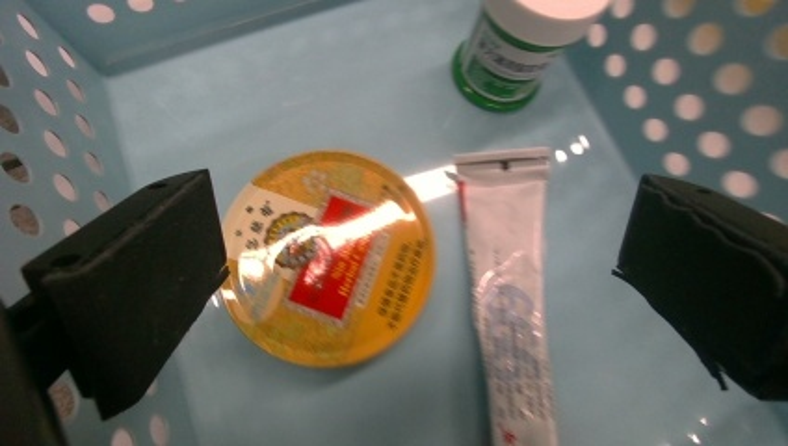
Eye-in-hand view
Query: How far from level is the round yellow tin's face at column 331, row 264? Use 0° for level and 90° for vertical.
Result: 2°
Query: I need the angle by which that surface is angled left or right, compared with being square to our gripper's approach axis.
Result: right by 4°
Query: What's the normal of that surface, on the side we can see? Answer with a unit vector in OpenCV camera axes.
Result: (0.06, -0.23, -0.97)
